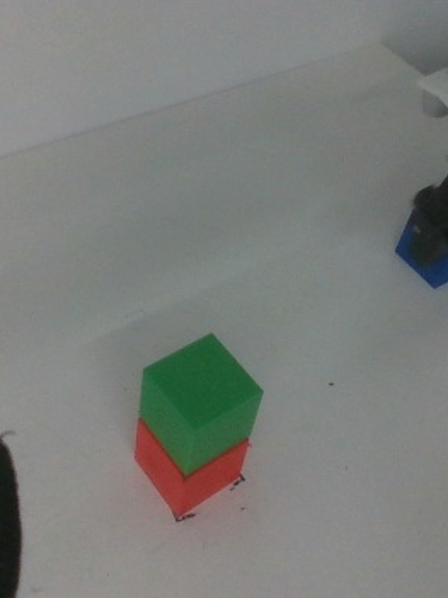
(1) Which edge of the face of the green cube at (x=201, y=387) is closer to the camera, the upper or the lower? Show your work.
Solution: Normal (right, down, forward): [0.15, -0.58, -0.80]
Result: the lower edge
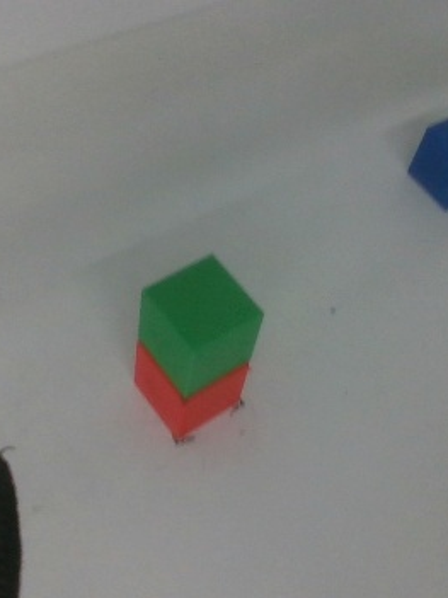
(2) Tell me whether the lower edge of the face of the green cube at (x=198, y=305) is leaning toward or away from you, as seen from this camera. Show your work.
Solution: Normal (right, down, forward): [0.14, -0.51, -0.85]
Result: toward me
